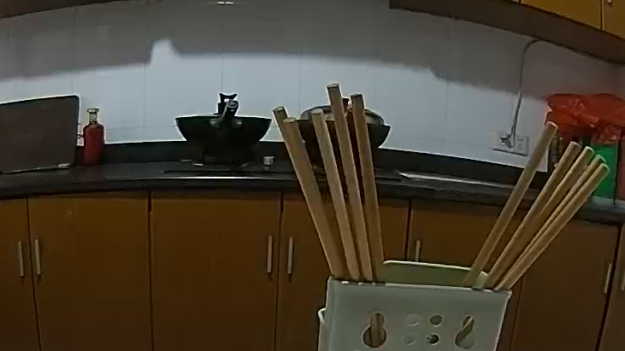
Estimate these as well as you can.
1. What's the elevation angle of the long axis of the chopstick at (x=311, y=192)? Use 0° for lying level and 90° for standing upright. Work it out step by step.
Ends: lower (x=341, y=278); upper (x=280, y=107)
Axis, upper to lower (right, down, forward): x=0.30, y=0.87, z=0.40
Up: x=0.06, y=-1.00, z=-0.05
Result: 60 deg
